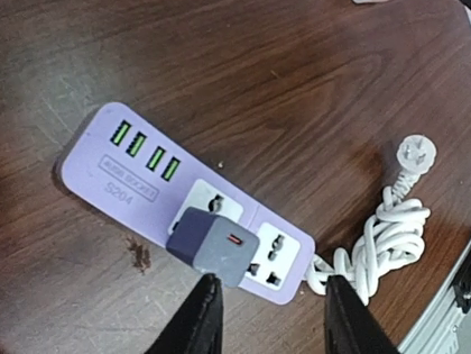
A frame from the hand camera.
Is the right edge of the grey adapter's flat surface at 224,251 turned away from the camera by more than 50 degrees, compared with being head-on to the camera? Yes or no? No
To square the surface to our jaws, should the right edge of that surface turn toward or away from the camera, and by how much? Turn it 37 degrees toward the camera
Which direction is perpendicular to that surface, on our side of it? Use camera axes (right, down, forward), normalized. (0.52, 0.03, -0.85)
